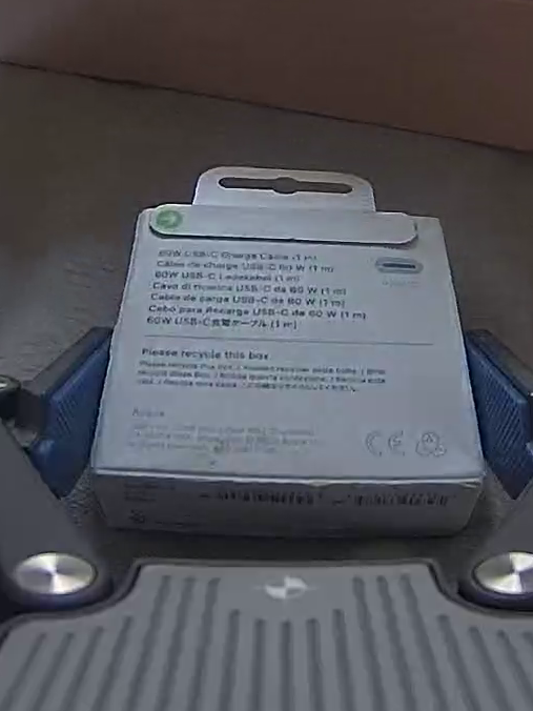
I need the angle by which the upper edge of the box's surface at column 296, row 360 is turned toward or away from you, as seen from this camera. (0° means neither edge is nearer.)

35 deg away from me

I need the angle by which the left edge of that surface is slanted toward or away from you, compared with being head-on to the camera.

0 deg

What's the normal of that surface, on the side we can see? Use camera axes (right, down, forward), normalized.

(-0.02, -0.58, -0.81)

